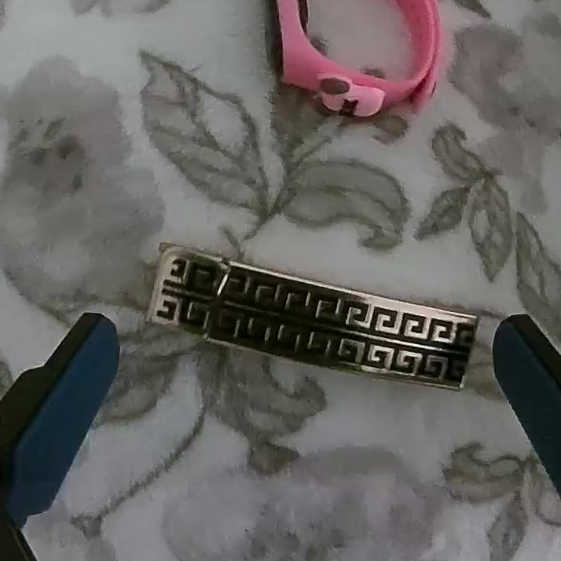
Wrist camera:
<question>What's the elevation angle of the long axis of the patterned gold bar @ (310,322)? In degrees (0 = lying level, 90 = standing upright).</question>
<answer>0°</answer>
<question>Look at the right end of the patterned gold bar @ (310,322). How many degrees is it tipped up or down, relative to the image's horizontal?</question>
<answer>14° down</answer>
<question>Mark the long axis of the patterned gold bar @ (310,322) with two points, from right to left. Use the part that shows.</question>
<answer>(470,355) and (152,279)</answer>
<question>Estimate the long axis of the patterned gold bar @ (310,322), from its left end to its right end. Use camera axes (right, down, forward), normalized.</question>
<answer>x=0.97, y=0.25, z=0.03</answer>
